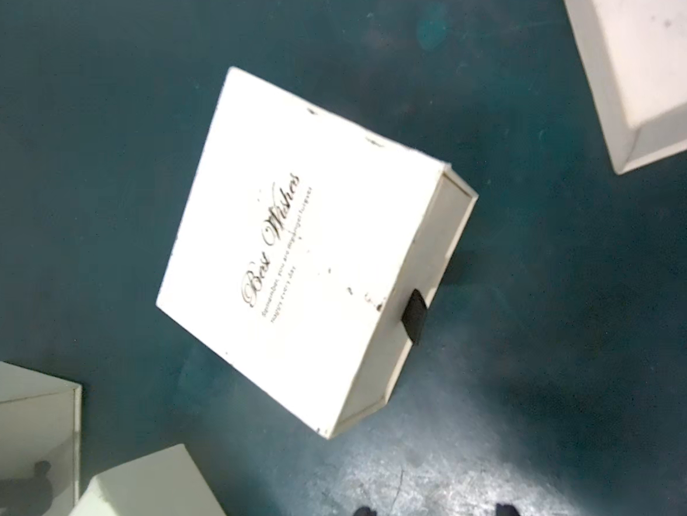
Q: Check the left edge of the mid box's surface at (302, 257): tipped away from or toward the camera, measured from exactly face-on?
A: away from the camera
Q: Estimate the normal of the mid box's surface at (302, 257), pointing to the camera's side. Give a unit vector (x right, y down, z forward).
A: [-0.51, -0.09, -0.85]
